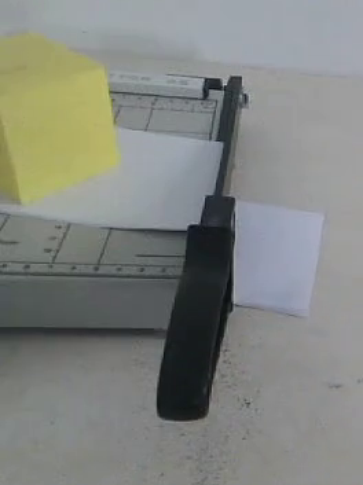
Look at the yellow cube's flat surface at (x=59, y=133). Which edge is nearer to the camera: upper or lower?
Upper
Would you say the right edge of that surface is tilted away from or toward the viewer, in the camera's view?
Away
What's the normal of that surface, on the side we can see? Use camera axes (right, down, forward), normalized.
(0.67, 0.40, -0.62)
